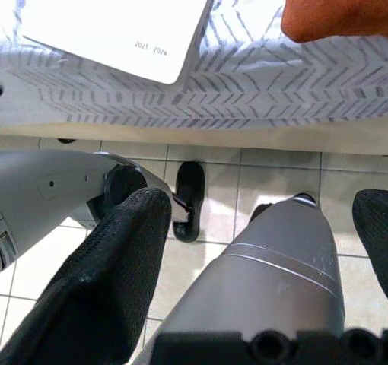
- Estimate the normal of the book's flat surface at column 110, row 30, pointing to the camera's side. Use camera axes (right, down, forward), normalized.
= x=-0.34, y=0.29, z=-0.90
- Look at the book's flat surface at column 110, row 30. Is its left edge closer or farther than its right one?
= Farther.
